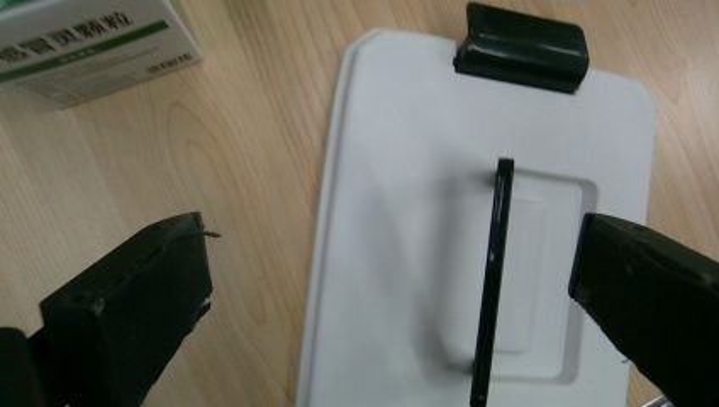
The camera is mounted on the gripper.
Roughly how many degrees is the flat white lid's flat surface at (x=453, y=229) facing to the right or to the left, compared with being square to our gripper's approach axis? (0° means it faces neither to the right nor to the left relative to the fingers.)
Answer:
to the right by 10°
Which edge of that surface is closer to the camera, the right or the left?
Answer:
the left edge
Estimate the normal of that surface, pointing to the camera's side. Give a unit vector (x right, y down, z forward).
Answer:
x=0.17, y=0.01, z=-0.99
